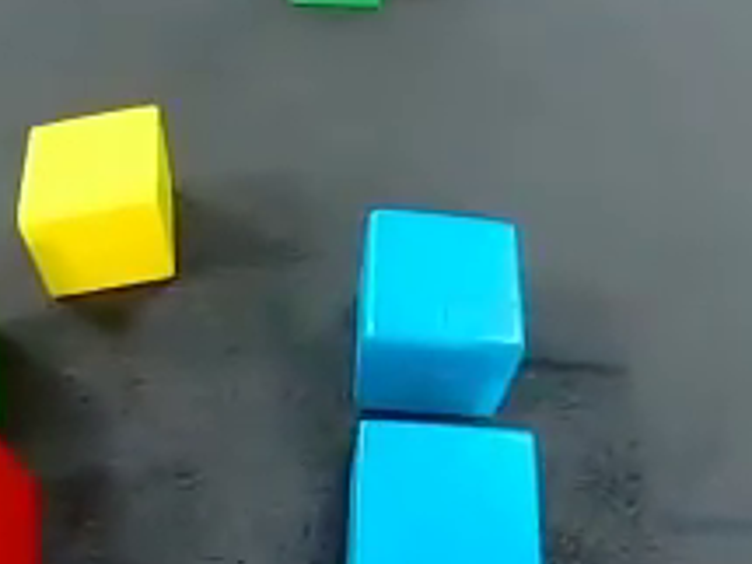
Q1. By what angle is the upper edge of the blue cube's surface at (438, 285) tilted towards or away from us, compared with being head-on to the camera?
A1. Away by 33°.

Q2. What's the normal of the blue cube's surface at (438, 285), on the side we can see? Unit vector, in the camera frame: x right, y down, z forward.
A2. (0.05, -0.54, -0.84)

